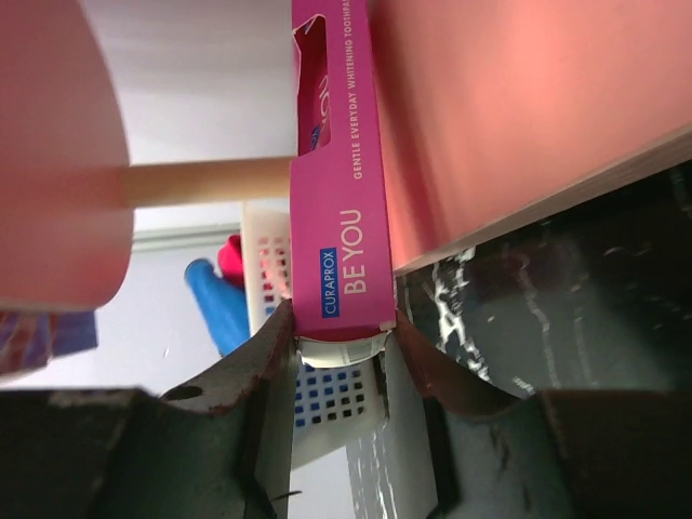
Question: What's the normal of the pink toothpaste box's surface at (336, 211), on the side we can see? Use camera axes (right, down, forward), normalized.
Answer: x=-0.16, y=-0.32, z=-0.93

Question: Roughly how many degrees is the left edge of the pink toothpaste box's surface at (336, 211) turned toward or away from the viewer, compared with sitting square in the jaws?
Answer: 8 degrees away.

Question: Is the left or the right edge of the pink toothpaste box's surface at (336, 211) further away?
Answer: Left.

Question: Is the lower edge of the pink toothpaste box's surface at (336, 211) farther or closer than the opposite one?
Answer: Closer.

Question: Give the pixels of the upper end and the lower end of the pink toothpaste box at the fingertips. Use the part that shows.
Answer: (335, 0) and (341, 366)

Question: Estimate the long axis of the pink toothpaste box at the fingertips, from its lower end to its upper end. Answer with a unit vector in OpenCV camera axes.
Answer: x=-0.02, y=-0.93, z=0.37

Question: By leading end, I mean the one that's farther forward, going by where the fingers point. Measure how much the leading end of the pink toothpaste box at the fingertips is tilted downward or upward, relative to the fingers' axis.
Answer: 19 degrees up.

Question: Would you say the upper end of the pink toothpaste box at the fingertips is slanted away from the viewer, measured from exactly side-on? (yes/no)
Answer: Yes.

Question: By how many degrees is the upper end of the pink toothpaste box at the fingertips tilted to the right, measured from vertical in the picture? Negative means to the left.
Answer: -1

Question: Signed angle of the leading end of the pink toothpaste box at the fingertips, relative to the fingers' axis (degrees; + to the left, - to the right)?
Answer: 1

